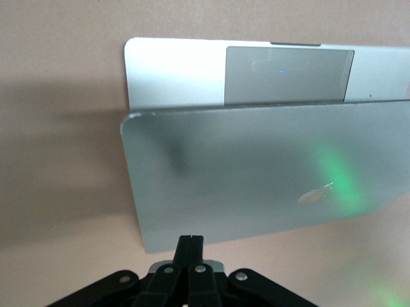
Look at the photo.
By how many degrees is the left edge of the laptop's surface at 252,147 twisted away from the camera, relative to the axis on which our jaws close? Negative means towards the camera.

-15

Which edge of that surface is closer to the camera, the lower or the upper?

upper

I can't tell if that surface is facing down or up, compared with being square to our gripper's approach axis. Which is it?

down

